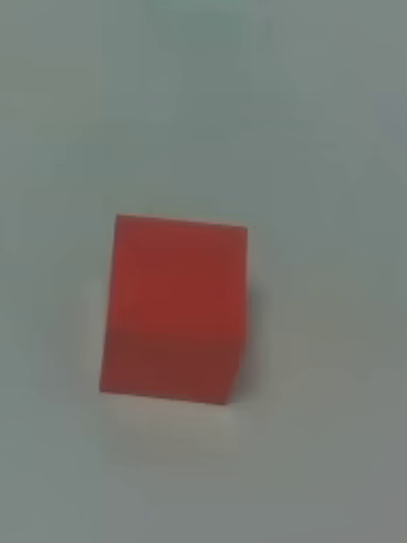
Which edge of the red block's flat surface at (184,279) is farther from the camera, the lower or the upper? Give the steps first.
Normal (right, down, forward): (0.14, -0.52, -0.84)
Result: upper
